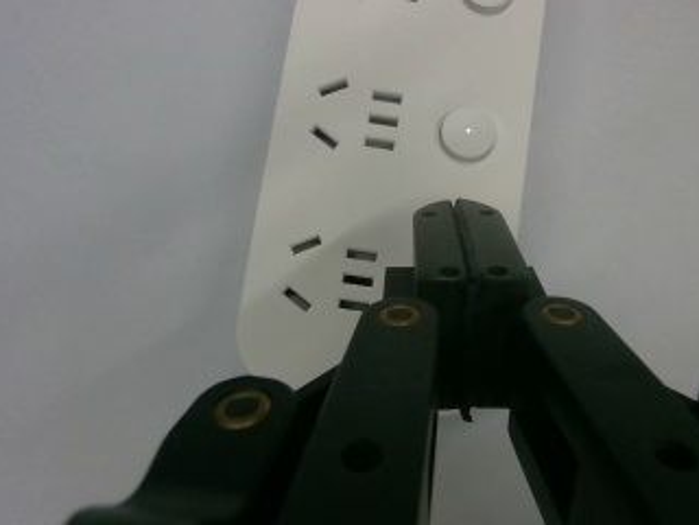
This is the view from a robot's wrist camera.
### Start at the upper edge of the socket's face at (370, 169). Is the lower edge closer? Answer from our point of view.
Yep.

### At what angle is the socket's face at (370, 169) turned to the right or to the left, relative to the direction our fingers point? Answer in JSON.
{"direction": "right", "degrees": 2}

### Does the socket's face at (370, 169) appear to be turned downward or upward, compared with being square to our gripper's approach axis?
Up.

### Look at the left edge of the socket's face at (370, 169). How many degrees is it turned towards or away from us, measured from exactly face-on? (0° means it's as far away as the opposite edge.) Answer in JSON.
{"direction": "away", "degrees": 5}

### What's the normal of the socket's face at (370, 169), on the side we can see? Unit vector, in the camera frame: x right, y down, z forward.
x=-0.12, y=-0.09, z=-0.99

